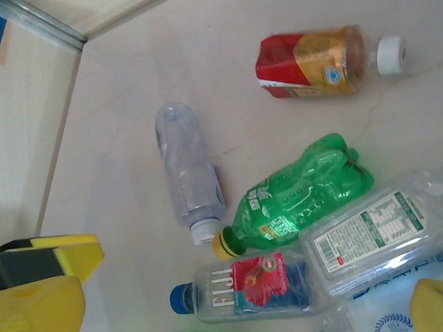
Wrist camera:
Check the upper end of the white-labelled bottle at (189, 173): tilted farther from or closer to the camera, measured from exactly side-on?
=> Farther
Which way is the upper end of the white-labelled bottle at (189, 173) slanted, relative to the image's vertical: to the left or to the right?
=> Left
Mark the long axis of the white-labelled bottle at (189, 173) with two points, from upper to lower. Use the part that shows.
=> (171, 102) and (208, 243)
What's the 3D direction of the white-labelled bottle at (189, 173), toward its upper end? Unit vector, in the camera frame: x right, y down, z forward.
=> x=-0.26, y=-0.83, z=0.48
